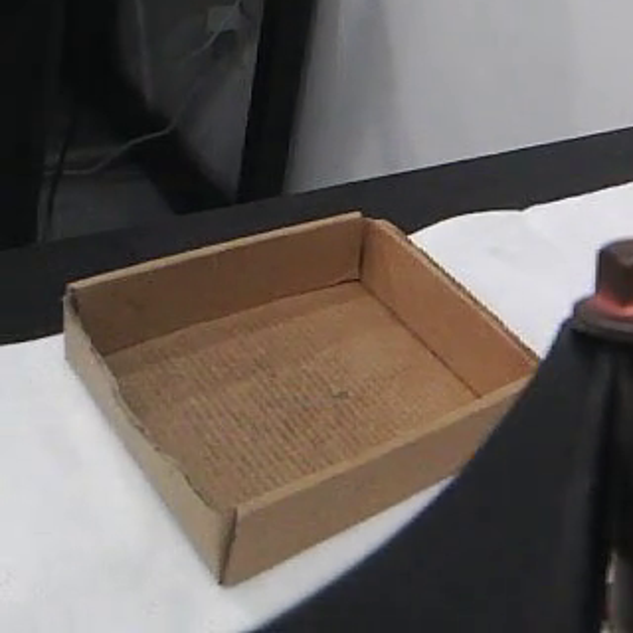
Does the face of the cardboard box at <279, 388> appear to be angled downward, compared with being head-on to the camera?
No.
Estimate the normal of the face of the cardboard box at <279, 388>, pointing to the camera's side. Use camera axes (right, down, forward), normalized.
(0.10, -0.78, -0.62)
